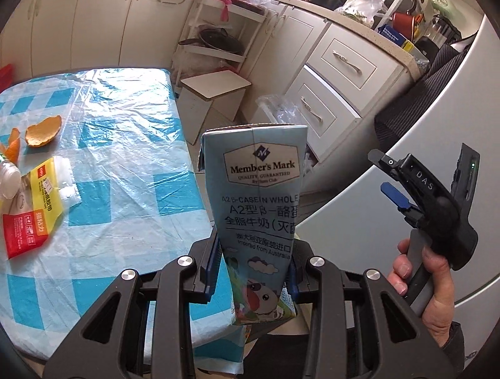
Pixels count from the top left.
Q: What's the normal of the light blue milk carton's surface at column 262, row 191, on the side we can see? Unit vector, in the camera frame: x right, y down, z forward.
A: [-0.12, 0.35, -0.93]
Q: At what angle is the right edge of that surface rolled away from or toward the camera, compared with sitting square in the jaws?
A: 8 degrees toward the camera.
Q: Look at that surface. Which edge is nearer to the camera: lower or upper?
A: The upper edge.
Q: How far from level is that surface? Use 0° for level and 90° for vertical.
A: 63 degrees.
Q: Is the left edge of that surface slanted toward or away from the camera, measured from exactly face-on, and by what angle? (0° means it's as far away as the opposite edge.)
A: 4 degrees away from the camera.
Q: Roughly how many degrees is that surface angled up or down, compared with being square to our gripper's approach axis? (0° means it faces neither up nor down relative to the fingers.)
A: 2 degrees down.
